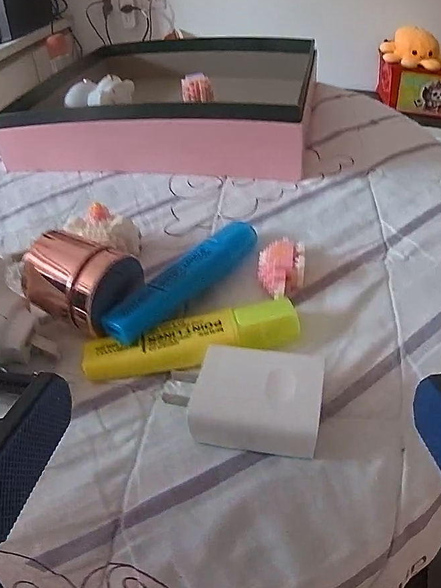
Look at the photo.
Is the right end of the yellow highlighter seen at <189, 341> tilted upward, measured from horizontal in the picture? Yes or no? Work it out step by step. Ends: right <296, 312>; left <82, 368>
Result: yes
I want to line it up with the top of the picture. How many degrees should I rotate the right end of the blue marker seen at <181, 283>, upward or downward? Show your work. Ends: right <253, 229>; left <110, 337>
Result: turn it 37° downward
